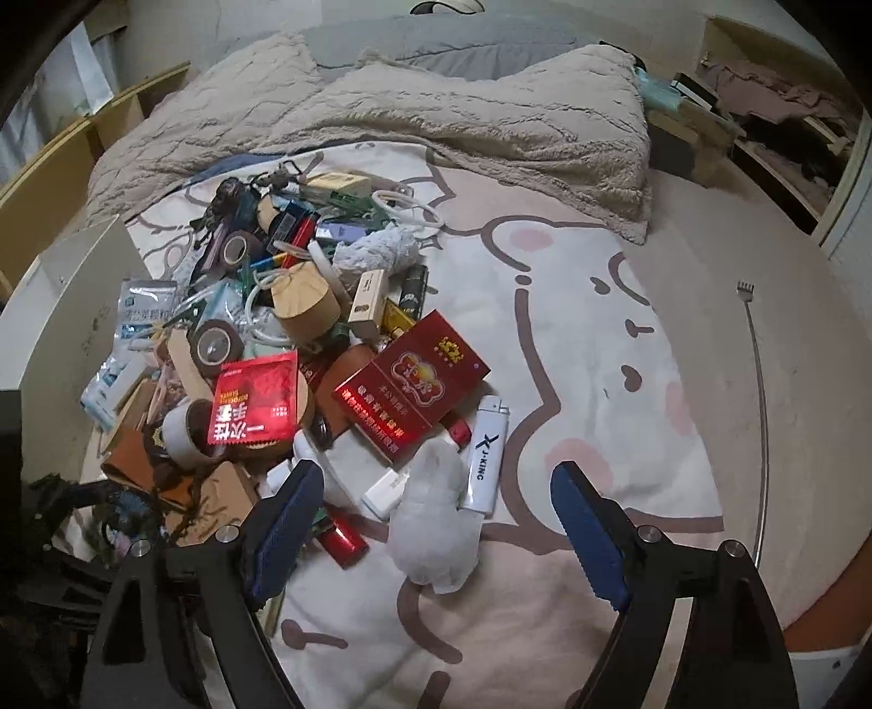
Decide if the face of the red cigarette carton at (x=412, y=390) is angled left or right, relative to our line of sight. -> right
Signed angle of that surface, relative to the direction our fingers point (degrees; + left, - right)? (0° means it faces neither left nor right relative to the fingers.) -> -17
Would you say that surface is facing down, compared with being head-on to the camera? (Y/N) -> N
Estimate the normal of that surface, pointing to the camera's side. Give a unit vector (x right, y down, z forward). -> x=0.26, y=-0.29, z=-0.92
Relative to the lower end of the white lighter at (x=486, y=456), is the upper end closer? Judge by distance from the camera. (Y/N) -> N
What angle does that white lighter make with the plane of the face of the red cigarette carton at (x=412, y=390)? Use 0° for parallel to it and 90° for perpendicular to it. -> 16 degrees
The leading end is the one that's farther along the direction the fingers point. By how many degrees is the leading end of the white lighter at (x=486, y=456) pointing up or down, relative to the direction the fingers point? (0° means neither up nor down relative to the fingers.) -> up by 43 degrees
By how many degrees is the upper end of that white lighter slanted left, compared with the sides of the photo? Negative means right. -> -6
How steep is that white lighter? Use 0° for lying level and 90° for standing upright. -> 2 degrees
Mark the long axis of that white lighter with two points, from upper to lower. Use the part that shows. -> (x=492, y=396) and (x=479, y=516)
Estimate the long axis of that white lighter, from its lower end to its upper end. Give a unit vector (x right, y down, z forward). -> x=0.16, y=-0.79, z=0.59
